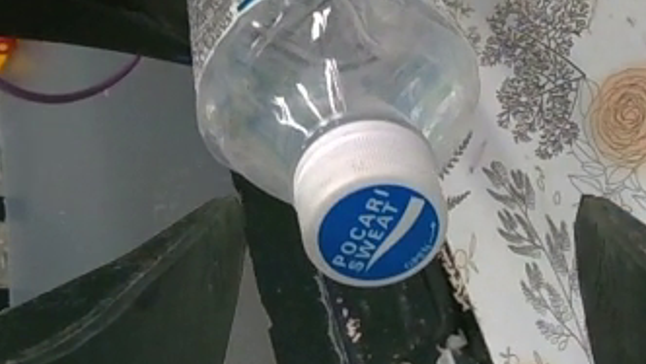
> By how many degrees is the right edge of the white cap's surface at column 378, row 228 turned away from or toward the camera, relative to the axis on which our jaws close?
away from the camera by 10°
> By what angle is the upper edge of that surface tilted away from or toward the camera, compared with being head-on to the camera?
toward the camera by 36°
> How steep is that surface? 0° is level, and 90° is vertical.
65°
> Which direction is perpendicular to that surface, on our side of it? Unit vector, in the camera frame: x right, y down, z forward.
[0.06, 0.53, -0.85]
